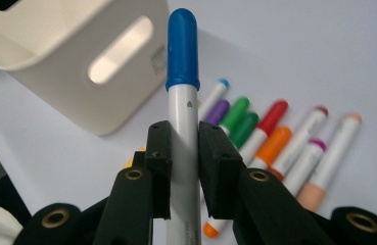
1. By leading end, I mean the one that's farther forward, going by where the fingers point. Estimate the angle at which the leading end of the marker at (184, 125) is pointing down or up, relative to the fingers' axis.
Up by 57 degrees.
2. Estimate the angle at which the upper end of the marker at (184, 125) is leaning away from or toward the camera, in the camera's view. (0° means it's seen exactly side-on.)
Away from the camera by 18 degrees.
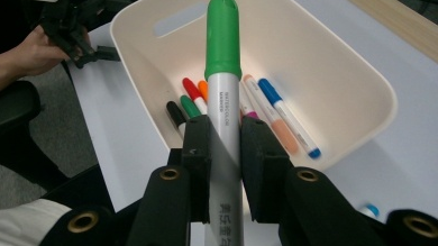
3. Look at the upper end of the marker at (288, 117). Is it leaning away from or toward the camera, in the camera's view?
Away from the camera.
